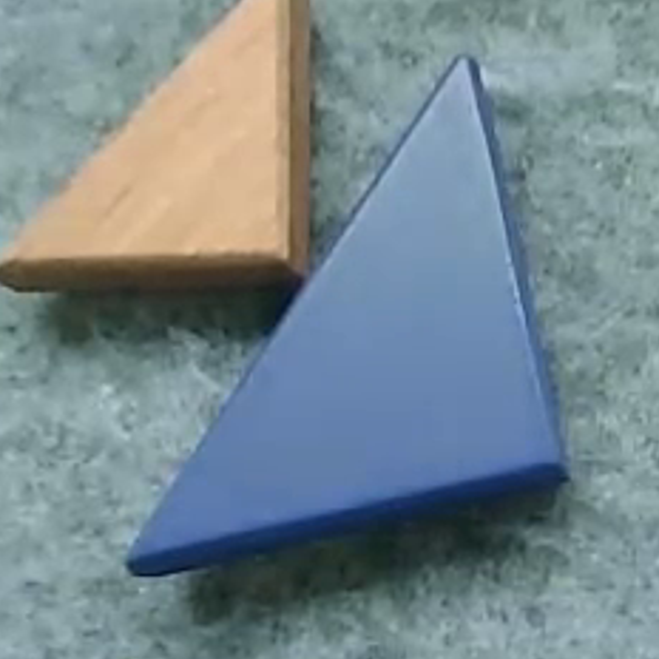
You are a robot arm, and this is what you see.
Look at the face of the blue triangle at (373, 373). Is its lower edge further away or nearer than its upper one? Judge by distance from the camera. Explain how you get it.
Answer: Normal (right, down, forward): [-0.30, -0.34, -0.89]
Result: Nearer.
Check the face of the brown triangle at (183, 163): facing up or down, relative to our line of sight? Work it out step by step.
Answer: Normal (right, down, forward): [-0.31, -0.31, -0.90]
Result: Up.
